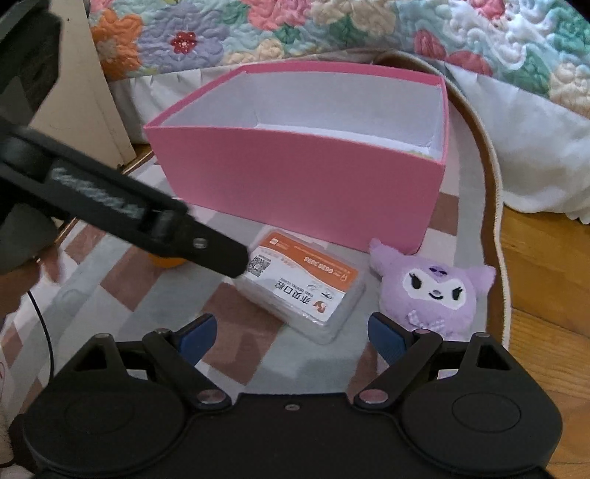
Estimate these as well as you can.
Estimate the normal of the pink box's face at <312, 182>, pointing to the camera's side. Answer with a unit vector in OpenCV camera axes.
[-0.43, 0.73, -0.53]
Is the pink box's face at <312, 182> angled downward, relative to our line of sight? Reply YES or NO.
YES
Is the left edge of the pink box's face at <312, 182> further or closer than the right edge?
Further.
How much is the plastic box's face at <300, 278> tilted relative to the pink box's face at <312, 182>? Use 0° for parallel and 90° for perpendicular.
87 deg.
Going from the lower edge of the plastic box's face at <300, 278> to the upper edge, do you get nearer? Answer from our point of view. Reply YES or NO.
NO
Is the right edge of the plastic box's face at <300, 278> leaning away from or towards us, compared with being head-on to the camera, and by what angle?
5 deg towards us.
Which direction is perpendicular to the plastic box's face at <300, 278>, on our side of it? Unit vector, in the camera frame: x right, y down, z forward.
[-0.09, -0.66, -0.74]
